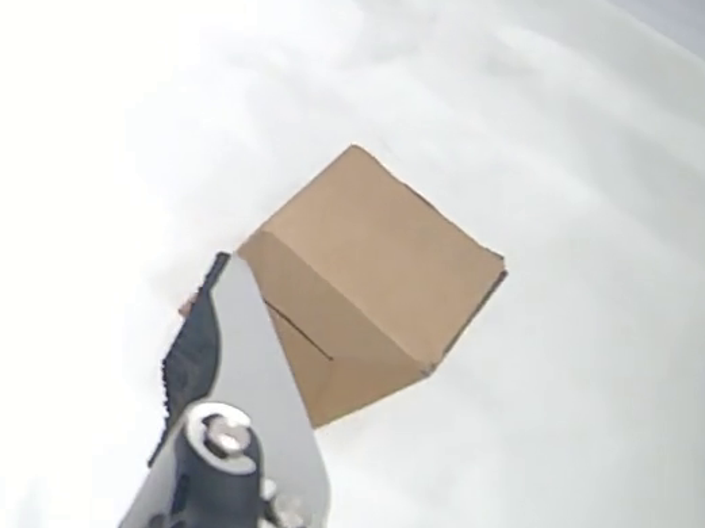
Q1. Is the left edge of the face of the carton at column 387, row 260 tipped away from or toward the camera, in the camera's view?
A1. Toward

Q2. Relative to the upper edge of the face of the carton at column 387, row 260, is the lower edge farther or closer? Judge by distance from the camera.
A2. Closer

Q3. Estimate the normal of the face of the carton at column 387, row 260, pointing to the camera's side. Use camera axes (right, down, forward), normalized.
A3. x=0.57, y=-0.48, z=-0.67

